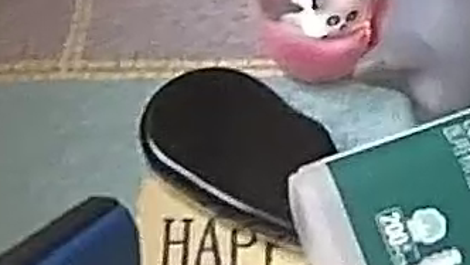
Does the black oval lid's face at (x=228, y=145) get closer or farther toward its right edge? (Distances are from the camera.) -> Closer.
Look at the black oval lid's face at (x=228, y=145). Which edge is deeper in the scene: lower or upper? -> Upper.
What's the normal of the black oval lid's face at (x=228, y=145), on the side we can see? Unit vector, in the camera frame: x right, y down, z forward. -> [-0.16, -0.60, -0.78]
